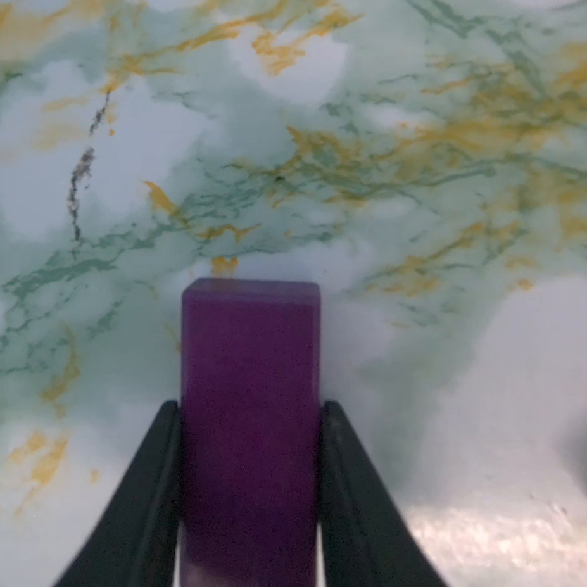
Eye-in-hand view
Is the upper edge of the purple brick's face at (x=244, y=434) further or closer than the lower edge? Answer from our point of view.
Closer.
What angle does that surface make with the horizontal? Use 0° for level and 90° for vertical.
5 degrees.
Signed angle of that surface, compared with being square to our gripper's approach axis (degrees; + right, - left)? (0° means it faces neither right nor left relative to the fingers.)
-6
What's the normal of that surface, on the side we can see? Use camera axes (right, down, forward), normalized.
x=0.02, y=0.20, z=-0.98
